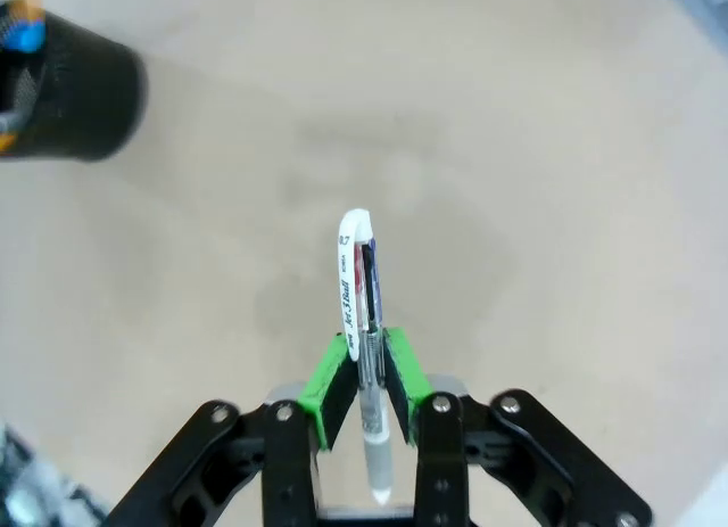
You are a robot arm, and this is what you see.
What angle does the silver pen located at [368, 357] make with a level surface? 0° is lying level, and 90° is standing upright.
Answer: 11°
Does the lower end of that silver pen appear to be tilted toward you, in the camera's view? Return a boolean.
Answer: False
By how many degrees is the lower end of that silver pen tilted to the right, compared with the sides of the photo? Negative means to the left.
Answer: 7
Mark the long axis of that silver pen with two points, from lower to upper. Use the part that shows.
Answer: [385, 503] and [351, 210]
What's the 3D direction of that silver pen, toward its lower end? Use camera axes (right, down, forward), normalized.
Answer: [0.10, 0.92, 0.38]
